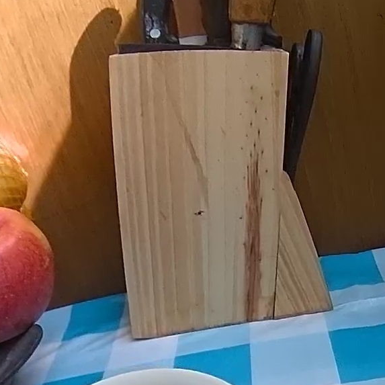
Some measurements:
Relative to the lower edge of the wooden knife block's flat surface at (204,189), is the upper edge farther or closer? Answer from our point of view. closer
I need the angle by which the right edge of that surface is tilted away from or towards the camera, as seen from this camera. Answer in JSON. {"direction": "towards", "degrees": 4}
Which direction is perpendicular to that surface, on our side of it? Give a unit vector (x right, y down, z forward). (-0.09, 0.31, -0.95)
